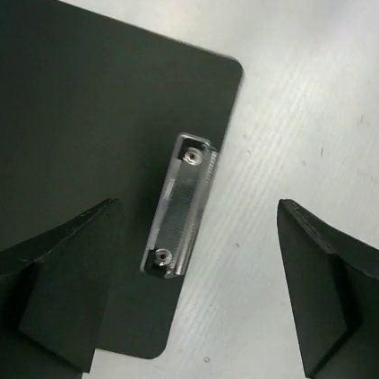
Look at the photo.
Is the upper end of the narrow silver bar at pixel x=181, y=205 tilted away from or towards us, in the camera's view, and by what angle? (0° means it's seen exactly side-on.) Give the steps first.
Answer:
Ends: upper x=197, y=136; lower x=163, y=277
Axis, lower to upper (right, down, forward): (0.23, -0.97, -0.08)
Result: 7 deg towards.
